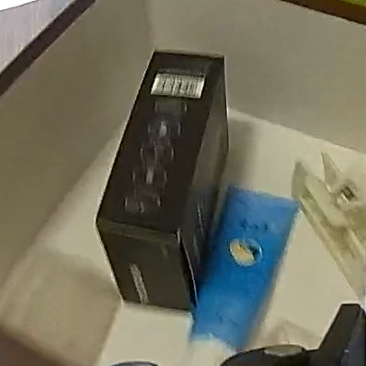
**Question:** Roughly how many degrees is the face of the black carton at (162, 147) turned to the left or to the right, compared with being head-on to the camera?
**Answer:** 5° left.

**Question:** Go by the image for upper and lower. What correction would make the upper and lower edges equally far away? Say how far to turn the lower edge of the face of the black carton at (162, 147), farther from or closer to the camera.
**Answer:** Turn it 41° farther from the camera.

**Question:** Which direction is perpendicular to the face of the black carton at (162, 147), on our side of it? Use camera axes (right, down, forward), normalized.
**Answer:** (-0.05, -0.62, -0.79)

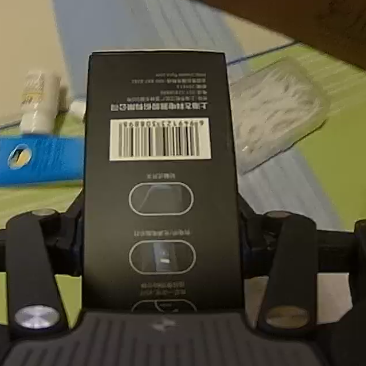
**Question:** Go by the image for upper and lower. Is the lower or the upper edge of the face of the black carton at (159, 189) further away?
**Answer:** Upper.

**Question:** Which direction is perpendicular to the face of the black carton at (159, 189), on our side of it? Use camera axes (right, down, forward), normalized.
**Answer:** (0.03, -0.21, -0.98)

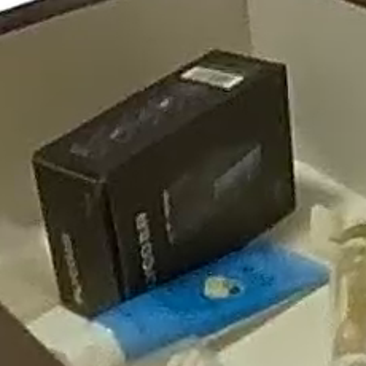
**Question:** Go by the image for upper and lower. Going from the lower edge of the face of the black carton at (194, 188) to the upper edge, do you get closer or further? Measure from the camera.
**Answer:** Closer.

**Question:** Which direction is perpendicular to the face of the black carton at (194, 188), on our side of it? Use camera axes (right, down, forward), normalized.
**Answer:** (0.76, 0.17, -0.63)

